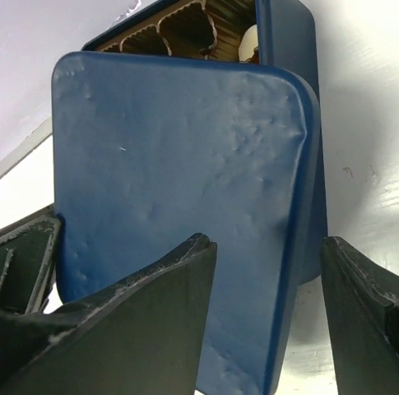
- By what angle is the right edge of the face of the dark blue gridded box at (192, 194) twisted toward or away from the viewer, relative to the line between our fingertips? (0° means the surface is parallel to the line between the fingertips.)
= 29 deg toward.
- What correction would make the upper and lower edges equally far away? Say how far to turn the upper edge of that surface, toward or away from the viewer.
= Turn it 7 deg away from the viewer.
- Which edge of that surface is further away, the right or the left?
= Left.
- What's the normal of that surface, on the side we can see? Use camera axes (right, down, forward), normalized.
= [-0.64, 0.10, -0.76]
